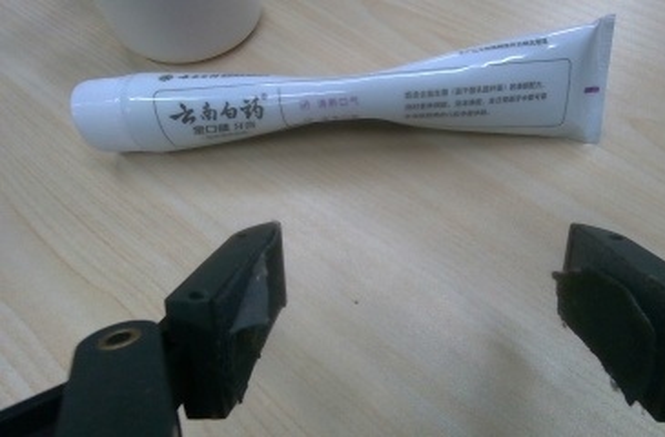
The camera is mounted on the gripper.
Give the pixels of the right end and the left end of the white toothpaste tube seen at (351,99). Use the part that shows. (607,81) and (74,120)
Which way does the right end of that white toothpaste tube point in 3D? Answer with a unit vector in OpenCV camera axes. x=0.99, y=-0.08, z=-0.11
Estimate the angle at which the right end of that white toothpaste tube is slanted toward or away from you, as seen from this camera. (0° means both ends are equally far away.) toward by 3 degrees
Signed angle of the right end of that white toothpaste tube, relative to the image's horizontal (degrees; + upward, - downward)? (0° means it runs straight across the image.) 4
